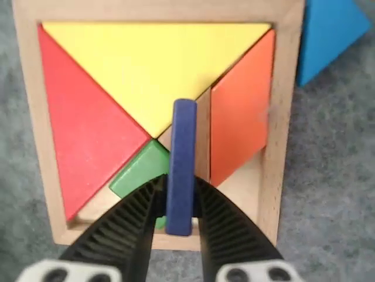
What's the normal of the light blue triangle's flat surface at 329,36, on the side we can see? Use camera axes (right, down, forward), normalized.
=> (-0.11, 0.29, -0.95)
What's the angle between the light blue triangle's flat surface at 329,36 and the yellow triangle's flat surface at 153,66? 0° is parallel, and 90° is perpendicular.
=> 1°
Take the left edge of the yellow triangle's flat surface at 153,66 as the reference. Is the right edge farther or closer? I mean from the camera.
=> Closer
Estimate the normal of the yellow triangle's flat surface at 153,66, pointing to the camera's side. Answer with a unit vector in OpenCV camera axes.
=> (-0.11, 0.27, -0.96)
